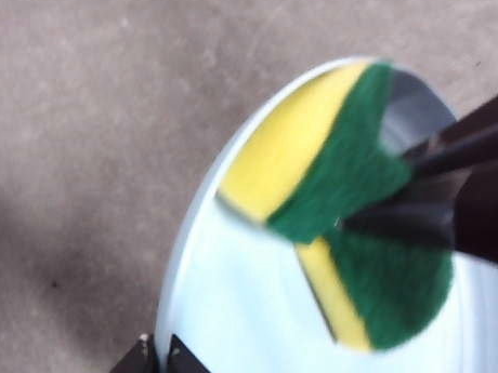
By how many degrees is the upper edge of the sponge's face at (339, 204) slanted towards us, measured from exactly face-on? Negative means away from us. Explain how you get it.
Normal (right, down, forward): x=0.47, y=0.06, z=-0.88
Result: 8
